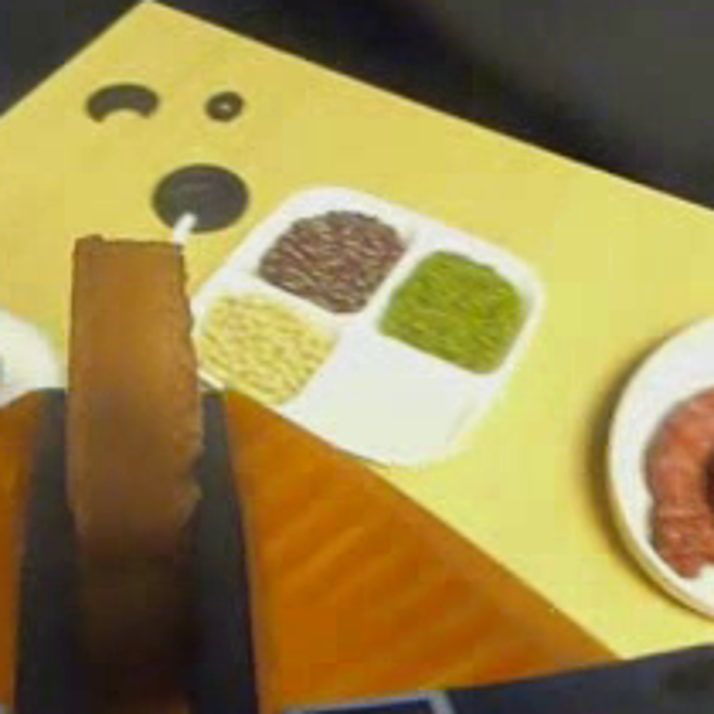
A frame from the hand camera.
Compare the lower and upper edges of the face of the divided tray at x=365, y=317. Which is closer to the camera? Lower
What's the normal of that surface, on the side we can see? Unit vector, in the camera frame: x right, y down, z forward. x=0.10, y=-0.53, z=-0.84
